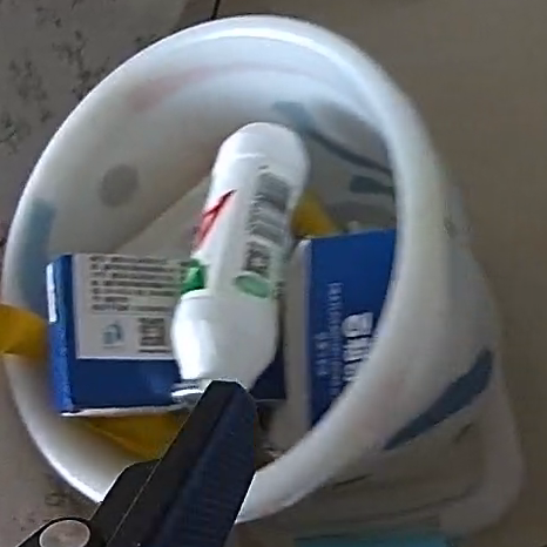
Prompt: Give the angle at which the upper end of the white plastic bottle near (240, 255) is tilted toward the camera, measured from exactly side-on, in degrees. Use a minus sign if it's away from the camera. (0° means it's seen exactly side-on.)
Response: -24

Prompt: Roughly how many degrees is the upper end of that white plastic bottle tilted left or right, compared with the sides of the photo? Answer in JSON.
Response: {"direction": "right", "degrees": 12}

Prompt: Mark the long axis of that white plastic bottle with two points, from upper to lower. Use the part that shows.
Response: (271, 123) and (215, 388)

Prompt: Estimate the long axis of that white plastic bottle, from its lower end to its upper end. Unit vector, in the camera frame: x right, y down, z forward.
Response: x=0.17, y=-0.91, z=0.39

